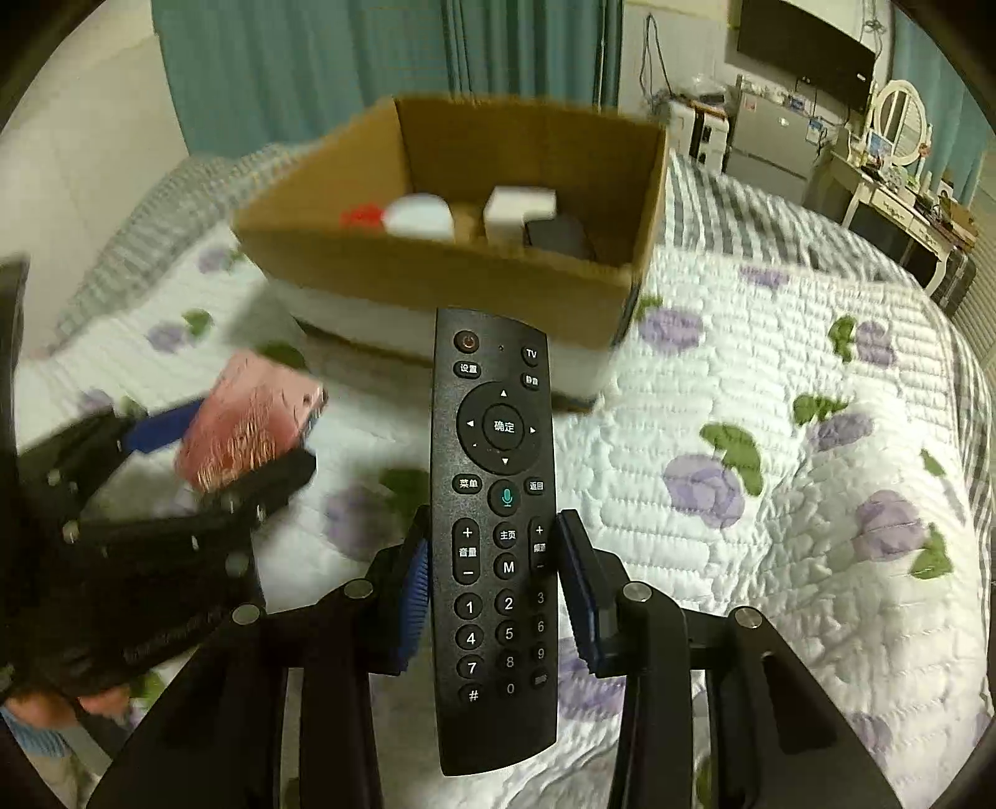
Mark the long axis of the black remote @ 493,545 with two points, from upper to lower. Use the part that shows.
493,308 and 495,776
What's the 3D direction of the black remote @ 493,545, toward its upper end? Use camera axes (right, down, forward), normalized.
x=0.00, y=-0.95, z=0.30
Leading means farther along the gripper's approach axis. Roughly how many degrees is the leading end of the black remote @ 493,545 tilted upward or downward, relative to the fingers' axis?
60° up.
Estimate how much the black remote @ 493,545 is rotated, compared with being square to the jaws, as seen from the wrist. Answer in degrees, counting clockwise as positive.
0
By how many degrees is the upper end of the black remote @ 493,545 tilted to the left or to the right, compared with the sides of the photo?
0°.
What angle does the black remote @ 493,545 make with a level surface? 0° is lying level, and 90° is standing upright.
16°.
